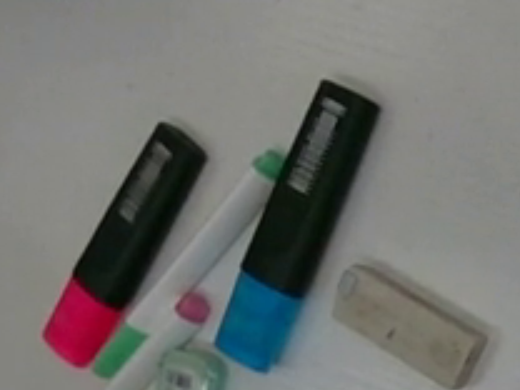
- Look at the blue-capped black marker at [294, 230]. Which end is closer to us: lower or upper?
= The upper end
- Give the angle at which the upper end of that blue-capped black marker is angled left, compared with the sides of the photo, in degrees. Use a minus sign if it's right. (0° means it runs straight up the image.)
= -22
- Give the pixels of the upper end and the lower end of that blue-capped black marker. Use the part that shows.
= [350, 91] and [240, 363]
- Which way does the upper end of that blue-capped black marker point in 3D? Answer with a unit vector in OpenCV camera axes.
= (0.37, -0.92, -0.15)
